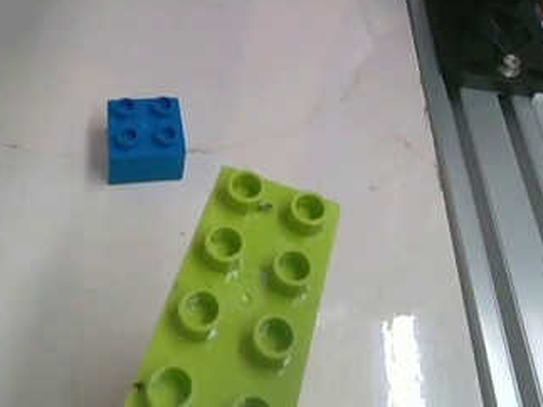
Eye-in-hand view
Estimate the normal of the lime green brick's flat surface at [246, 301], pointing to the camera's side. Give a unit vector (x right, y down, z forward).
[0.17, -0.57, -0.80]

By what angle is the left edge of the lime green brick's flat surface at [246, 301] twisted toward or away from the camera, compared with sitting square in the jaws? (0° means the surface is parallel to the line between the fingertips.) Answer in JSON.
{"direction": "toward", "degrees": 11}

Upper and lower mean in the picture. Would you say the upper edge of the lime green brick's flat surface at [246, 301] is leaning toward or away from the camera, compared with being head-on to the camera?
away

